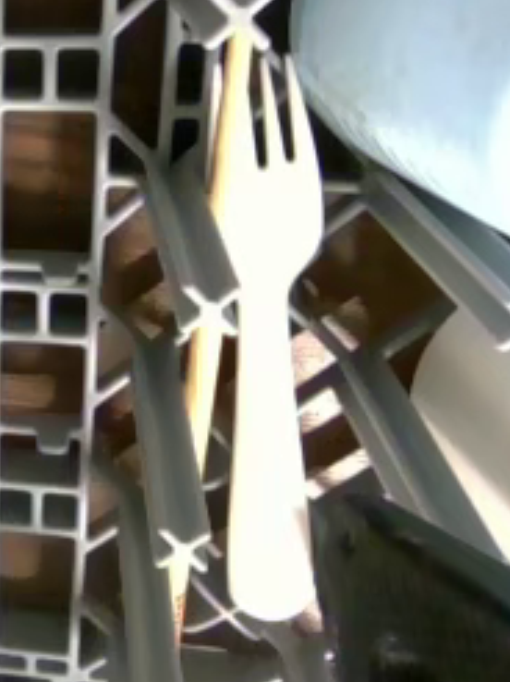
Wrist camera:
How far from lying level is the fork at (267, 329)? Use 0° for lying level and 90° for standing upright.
2°
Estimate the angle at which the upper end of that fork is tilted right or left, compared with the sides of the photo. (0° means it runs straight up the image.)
1° right
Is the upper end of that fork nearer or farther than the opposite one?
nearer
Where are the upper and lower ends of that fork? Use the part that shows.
(270, 56) and (262, 619)
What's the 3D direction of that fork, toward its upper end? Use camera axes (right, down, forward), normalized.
[0.03, -0.86, -0.51]
